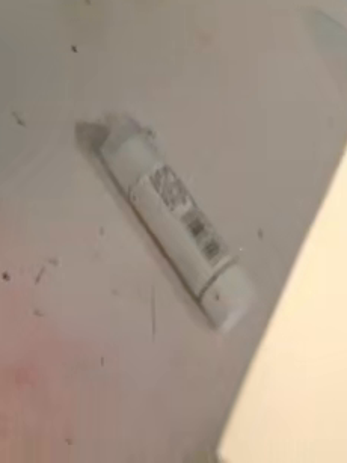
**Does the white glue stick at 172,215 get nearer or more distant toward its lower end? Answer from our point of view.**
nearer

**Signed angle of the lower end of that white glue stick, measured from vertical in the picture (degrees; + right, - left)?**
34

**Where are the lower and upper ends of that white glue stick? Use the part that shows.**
241,317 and 108,120

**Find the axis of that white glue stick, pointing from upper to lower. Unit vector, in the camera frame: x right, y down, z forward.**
(0.61, 0.75, -0.27)

